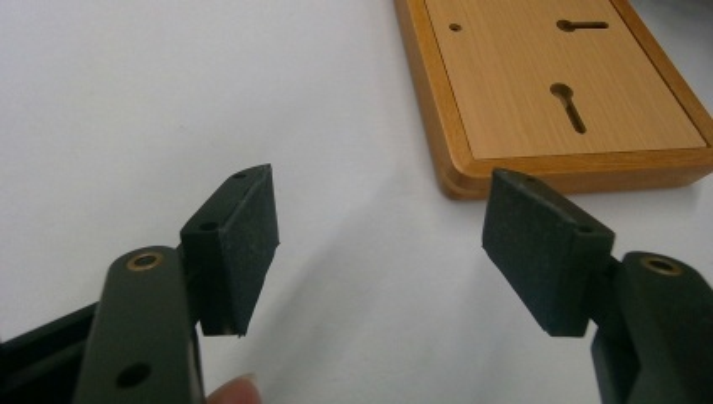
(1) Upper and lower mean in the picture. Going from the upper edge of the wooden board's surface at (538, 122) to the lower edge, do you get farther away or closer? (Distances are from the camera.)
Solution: closer
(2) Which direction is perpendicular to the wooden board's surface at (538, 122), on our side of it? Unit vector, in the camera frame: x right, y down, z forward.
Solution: [0.06, -0.46, -0.88]
